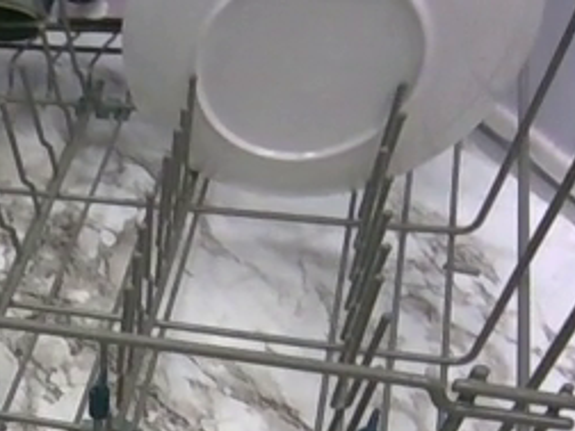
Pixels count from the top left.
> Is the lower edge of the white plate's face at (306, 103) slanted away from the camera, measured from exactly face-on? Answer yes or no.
yes
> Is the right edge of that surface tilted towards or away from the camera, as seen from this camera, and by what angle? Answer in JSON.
{"direction": "towards", "degrees": 6}
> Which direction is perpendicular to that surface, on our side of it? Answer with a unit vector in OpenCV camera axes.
x=-0.11, y=0.63, z=-0.77
